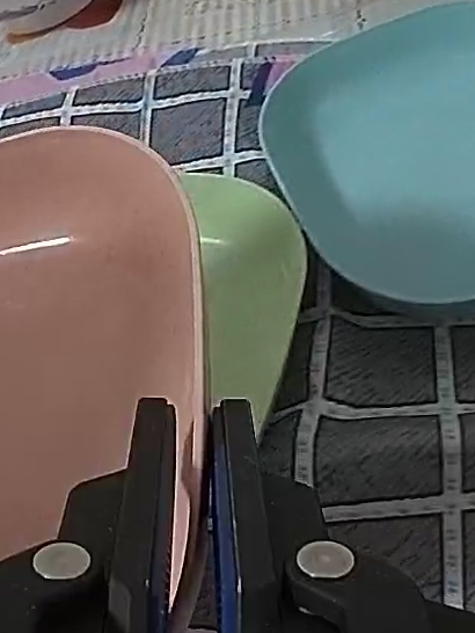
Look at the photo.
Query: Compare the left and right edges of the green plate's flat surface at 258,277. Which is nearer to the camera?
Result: Right.
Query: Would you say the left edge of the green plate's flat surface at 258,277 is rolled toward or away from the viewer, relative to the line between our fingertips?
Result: Away.
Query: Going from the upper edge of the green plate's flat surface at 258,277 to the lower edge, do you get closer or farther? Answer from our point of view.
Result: Closer.
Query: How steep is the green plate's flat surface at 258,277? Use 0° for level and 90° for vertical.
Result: 8°.
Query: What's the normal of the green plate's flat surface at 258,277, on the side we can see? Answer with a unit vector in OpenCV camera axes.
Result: x=-0.38, y=-0.48, z=-0.79
